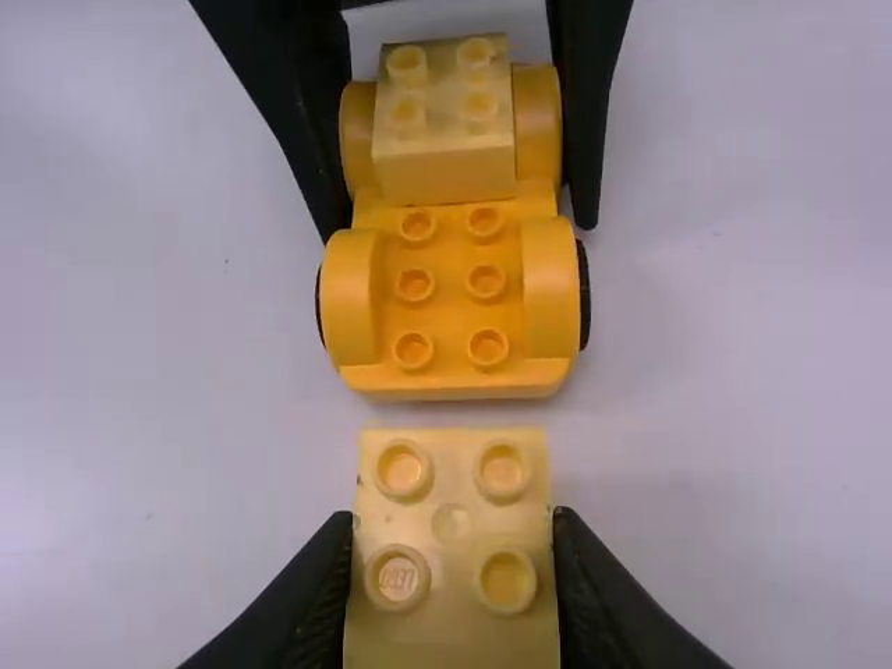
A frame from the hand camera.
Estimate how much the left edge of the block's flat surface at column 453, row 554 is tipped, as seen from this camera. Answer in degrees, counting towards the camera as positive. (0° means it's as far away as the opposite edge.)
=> -4
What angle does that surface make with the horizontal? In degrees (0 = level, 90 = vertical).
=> 3°
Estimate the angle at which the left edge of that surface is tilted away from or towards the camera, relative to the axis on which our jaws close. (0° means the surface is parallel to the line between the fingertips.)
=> 3° away from the camera
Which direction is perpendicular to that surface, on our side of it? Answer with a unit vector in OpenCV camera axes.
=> x=-0.08, y=-0.37, z=-0.93
